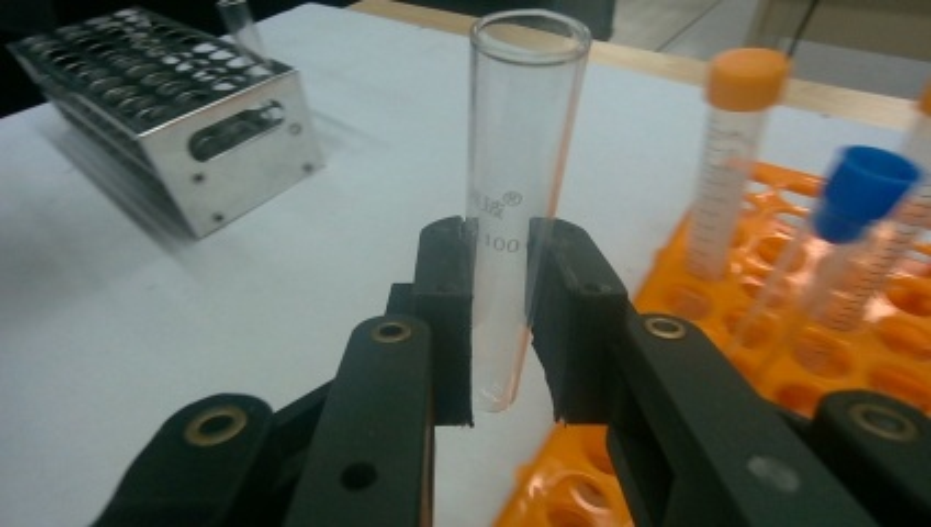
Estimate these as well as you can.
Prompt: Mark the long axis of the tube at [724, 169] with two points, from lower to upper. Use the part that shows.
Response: [699, 277] and [751, 49]

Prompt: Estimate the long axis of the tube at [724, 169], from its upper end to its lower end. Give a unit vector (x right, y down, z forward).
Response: x=0.18, y=0.70, z=0.69

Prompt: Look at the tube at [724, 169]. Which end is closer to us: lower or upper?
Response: upper

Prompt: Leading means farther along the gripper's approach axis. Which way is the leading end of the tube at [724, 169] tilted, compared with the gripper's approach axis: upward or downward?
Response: down

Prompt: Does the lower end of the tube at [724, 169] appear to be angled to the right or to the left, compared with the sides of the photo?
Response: left

